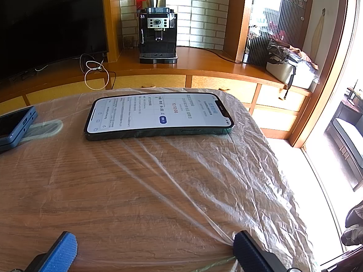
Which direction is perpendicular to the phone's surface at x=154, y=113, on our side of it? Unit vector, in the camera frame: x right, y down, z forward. (0.09, -0.75, -0.66)
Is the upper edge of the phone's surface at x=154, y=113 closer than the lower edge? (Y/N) N
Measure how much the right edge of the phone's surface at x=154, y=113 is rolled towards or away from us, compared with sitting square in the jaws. towards by 1 degree
